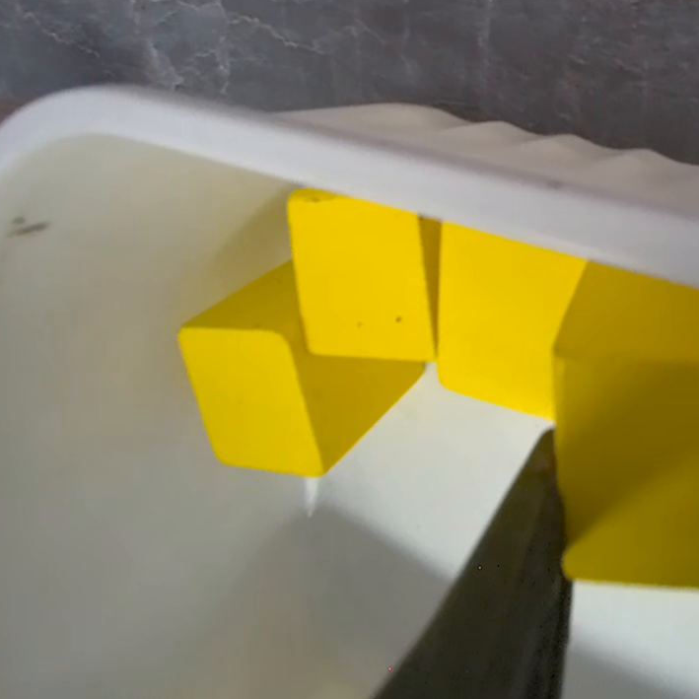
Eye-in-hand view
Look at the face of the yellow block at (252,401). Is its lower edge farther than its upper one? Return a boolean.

True

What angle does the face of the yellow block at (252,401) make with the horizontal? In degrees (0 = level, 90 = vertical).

6 degrees.

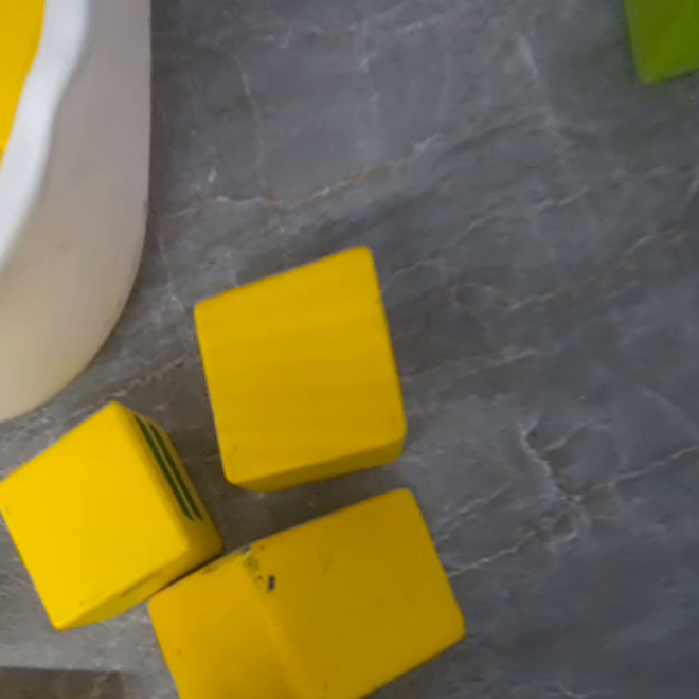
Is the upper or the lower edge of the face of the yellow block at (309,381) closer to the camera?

The lower edge.

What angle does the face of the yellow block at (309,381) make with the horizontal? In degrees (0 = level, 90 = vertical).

1 degree.

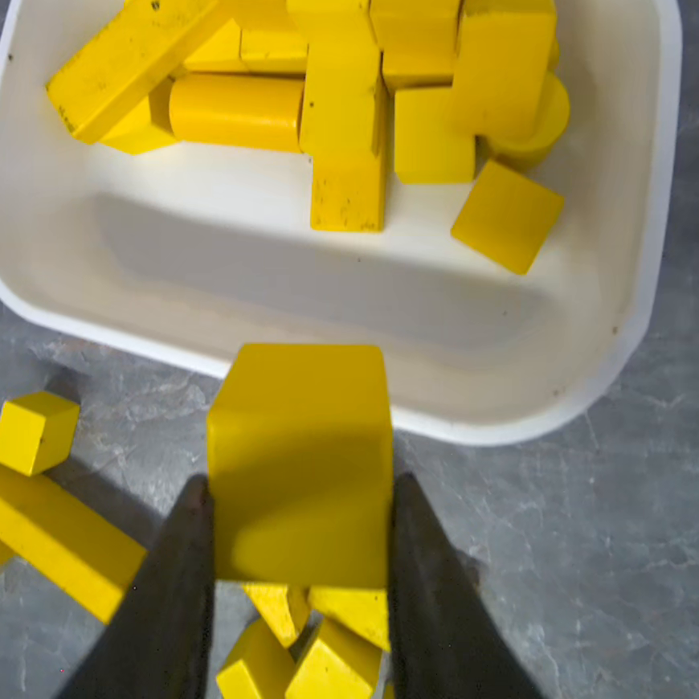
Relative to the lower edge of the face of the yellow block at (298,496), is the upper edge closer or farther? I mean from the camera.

Closer.

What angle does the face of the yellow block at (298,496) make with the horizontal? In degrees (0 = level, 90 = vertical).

14 degrees.

